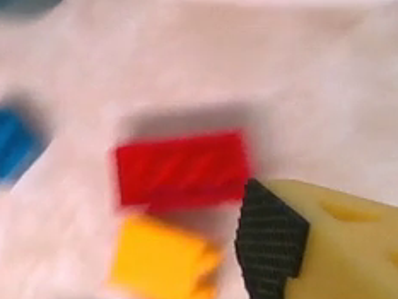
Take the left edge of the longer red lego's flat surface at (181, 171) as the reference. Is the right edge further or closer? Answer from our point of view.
Closer
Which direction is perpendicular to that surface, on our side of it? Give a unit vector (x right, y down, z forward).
[-0.24, -0.02, -0.97]
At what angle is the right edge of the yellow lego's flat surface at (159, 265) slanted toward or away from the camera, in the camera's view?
16 degrees toward
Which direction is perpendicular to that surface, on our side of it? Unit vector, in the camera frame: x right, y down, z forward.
[-0.21, -0.05, -0.98]
